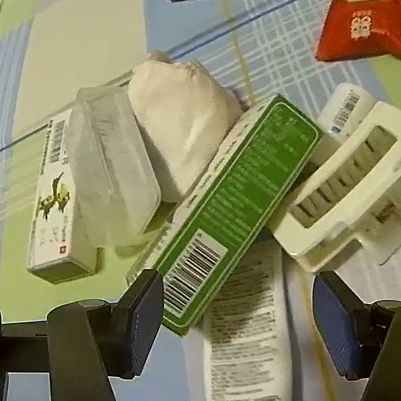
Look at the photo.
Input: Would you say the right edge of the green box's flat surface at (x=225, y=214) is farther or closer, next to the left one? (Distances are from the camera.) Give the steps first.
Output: Normal (right, down, forward): (0.17, -0.02, -0.99)
Result: Farther.
